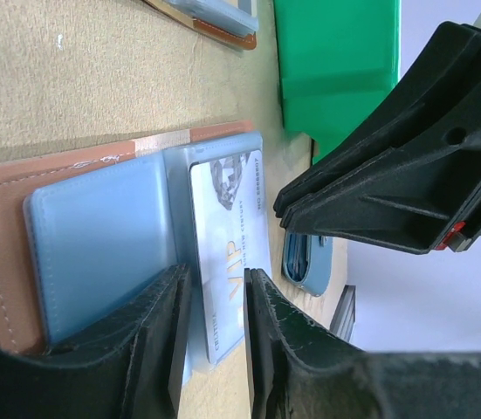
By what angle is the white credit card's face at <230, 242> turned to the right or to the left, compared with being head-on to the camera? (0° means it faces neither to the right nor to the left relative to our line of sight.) 60° to the right.
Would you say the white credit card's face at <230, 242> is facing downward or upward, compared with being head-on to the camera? Downward.
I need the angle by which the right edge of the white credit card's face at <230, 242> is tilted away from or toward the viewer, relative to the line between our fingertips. 59° away from the viewer.
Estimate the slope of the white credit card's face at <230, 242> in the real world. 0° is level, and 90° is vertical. 7°.
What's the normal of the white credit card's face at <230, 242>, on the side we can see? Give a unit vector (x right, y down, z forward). (0.87, 0.09, -0.48)
